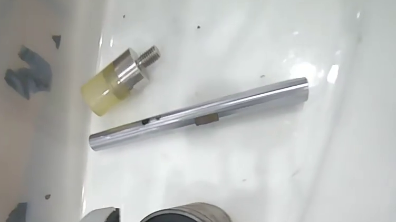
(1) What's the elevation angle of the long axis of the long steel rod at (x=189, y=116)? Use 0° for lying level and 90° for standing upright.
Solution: 2°
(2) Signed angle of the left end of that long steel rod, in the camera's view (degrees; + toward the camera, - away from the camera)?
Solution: -11
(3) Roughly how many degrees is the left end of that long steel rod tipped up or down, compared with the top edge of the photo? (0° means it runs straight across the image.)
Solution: 14° down
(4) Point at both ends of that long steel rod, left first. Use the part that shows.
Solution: (x=88, y=143) and (x=309, y=87)
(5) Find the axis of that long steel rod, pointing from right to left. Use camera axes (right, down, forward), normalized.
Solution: (-0.97, 0.20, 0.13)
